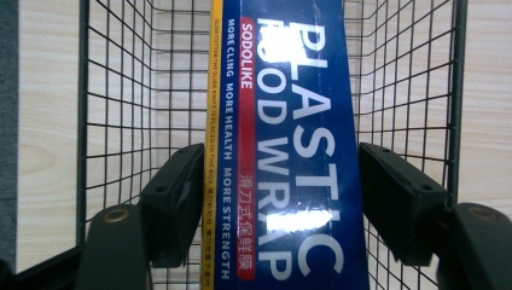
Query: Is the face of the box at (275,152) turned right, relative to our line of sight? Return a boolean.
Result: True
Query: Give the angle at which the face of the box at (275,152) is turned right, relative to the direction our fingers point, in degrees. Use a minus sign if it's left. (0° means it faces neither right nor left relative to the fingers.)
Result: 6
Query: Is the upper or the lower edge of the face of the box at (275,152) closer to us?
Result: The lower edge
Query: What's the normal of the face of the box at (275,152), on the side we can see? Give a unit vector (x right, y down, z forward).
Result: (0.09, -0.18, -0.98)
